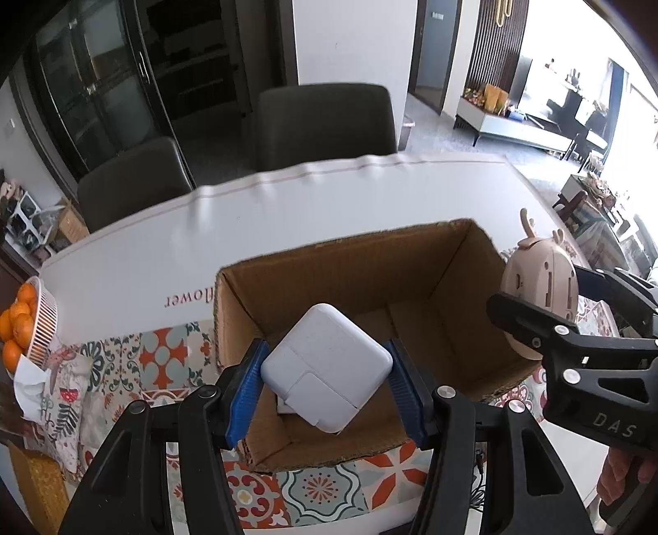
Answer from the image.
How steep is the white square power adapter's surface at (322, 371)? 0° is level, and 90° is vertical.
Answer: 11°
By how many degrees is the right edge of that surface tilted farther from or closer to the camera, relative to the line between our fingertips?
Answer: 1° closer
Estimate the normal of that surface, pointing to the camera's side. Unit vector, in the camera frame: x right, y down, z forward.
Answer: [0.01, -0.36, -0.93]
